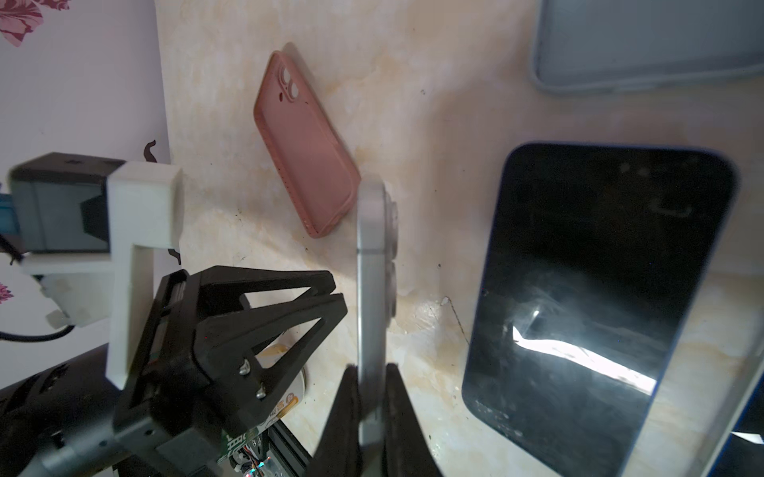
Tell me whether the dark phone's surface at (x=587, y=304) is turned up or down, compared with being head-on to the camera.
Down
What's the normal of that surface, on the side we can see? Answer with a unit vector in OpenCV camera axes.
x=-0.64, y=0.16, z=-0.75
